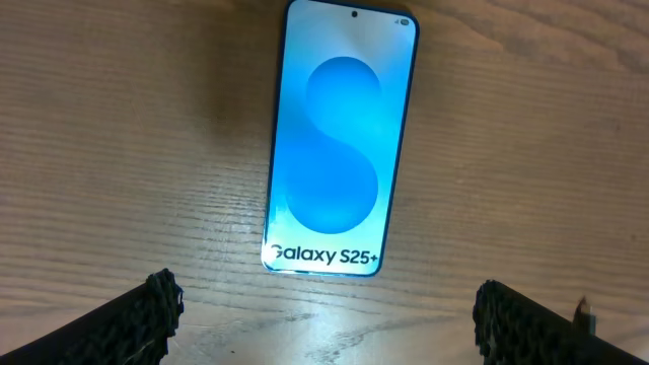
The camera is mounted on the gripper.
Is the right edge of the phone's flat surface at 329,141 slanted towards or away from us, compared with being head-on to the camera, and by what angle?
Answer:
7° away
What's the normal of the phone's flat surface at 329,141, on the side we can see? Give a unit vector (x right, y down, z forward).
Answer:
x=0.11, y=0.20, z=-0.97
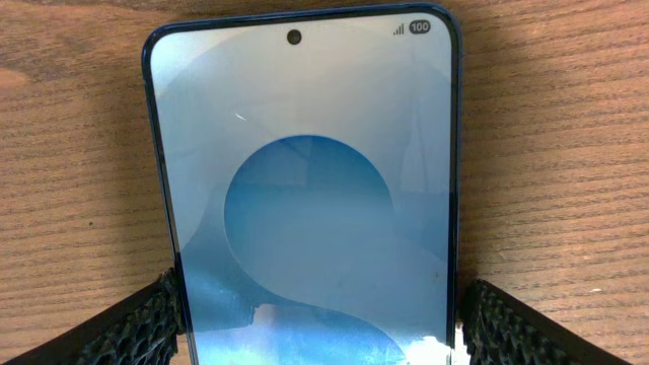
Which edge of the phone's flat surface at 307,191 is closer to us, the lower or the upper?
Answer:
Upper
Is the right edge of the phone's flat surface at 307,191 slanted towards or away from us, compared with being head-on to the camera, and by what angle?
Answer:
6° towards
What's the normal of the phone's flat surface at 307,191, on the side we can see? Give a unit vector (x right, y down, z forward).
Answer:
x=-0.05, y=0.23, z=-0.97
